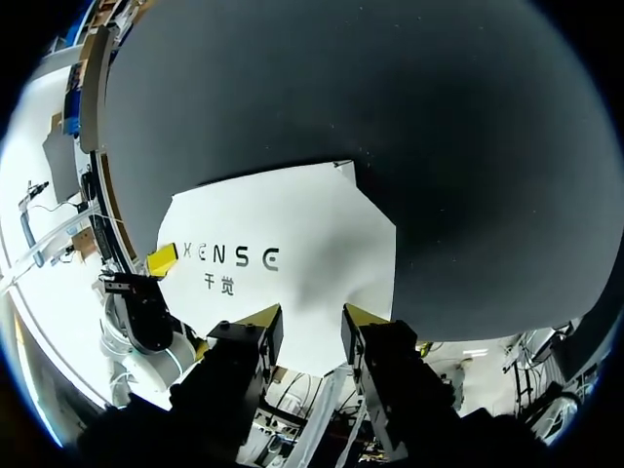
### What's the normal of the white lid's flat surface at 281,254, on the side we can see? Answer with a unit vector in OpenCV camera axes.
(-0.34, -0.02, -0.94)

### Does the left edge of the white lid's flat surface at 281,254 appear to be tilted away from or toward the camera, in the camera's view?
Away from the camera

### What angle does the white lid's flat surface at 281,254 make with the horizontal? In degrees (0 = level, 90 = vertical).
26°

